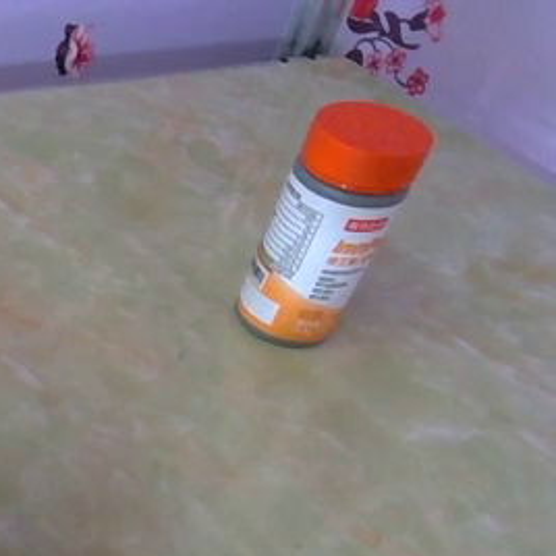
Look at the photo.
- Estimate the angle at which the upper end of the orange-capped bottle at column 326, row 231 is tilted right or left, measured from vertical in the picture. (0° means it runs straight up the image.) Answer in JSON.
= {"direction": "right", "degrees": 26}
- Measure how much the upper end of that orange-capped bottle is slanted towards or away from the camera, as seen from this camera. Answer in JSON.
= {"direction": "towards", "degrees": 25}
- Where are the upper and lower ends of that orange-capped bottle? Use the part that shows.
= column 387, row 105 and column 273, row 341
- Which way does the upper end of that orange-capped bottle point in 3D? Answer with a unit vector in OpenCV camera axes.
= [0.32, -0.82, -0.47]
